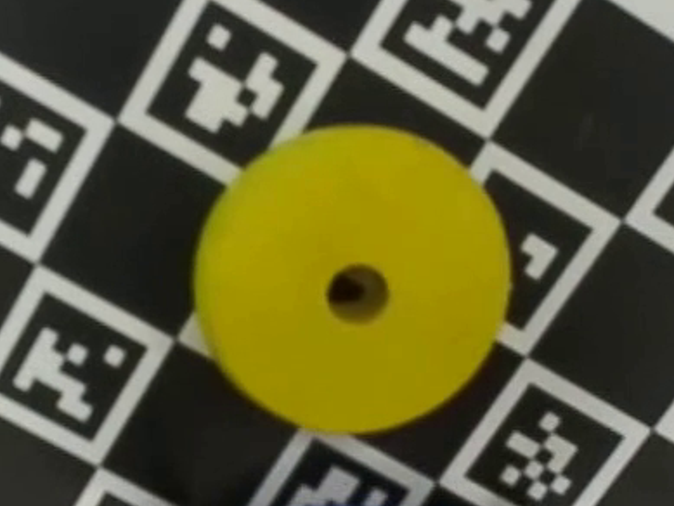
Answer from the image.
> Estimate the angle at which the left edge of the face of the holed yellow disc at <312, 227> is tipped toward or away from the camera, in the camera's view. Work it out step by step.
Normal (right, down, forward): (0.13, 0.20, -0.97)
Result: 7° toward.
